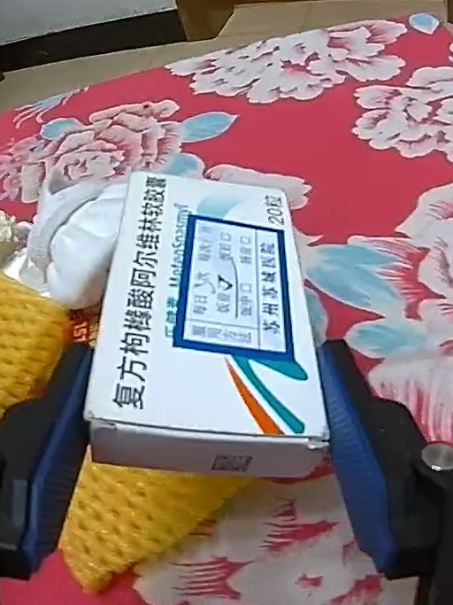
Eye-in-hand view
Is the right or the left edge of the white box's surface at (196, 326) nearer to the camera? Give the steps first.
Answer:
Normal (right, down, forward): [0.18, -0.69, -0.70]
Result: left
